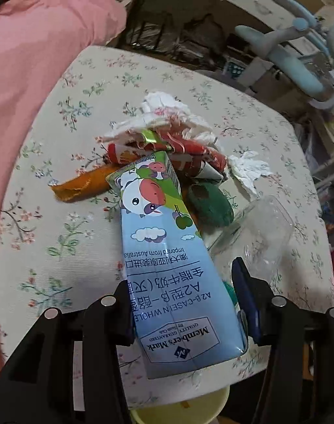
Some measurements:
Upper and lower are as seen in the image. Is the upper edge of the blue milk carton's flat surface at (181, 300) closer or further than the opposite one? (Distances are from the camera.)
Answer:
further
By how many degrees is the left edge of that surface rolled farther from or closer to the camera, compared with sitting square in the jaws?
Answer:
0 degrees
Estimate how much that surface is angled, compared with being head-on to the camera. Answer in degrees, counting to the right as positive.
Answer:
-1
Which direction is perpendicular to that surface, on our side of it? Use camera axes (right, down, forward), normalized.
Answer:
(-0.07, -0.67, -0.74)
